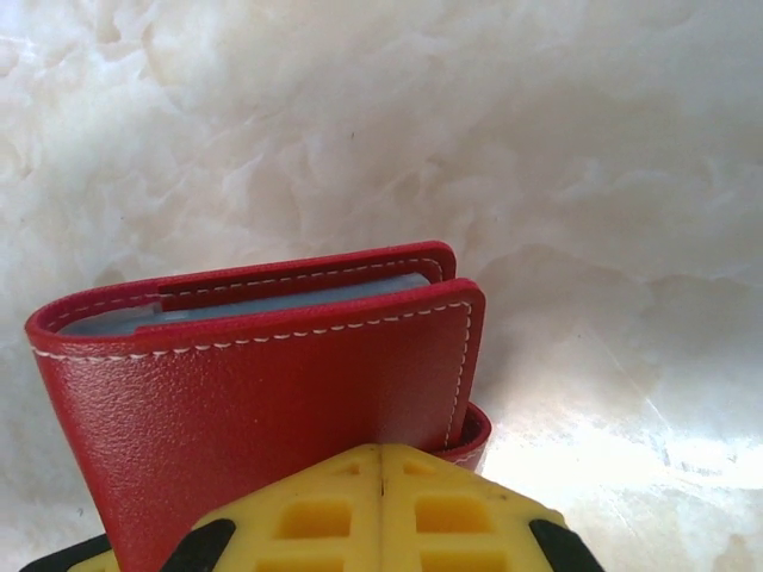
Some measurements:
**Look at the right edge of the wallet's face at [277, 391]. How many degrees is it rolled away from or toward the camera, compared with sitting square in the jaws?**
15 degrees away.

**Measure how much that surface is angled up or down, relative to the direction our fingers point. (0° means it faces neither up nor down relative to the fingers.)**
4 degrees down.

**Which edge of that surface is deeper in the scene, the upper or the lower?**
Lower.

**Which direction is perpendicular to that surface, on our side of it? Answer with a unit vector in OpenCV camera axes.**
(0.26, 0.46, -0.85)

